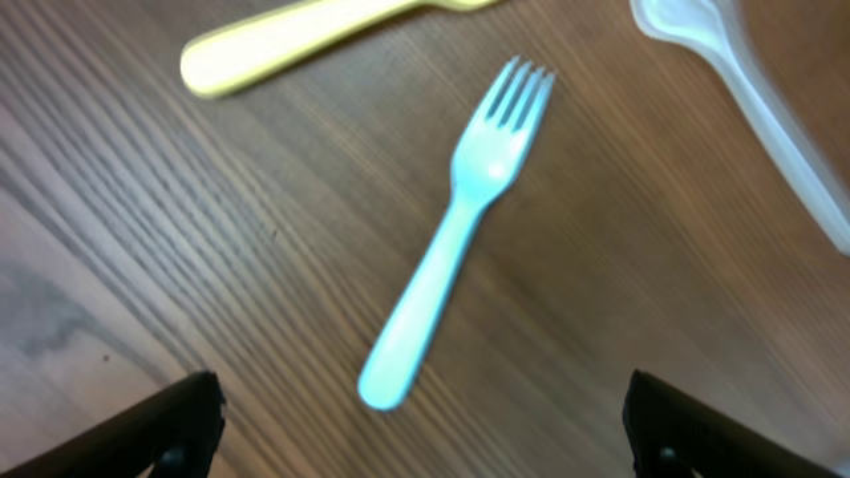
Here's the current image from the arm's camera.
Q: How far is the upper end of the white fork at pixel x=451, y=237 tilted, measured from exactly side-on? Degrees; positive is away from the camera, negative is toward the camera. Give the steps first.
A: Ends: upper x=533, y=64; lower x=371, y=406
Axis, lower to upper (right, down, forward): (0.41, -0.89, -0.17)
Result: -10
